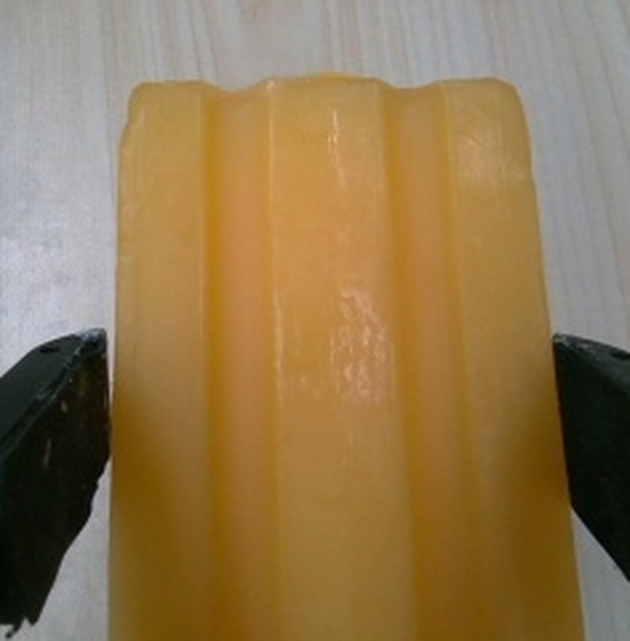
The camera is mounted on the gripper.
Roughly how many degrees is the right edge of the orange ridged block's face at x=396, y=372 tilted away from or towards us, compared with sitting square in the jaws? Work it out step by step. Normal (right, down, forward): x=0.17, y=-0.18, z=-0.97
Line between the fingertips: x=1.00, y=0.01, z=0.09
Result: Away by 5 deg
